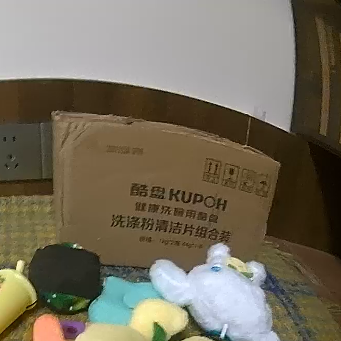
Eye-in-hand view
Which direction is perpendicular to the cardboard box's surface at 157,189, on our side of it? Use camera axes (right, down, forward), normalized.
(0.31, 0.25, -0.92)
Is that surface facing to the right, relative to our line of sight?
Yes
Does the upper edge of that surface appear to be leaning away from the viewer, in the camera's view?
No
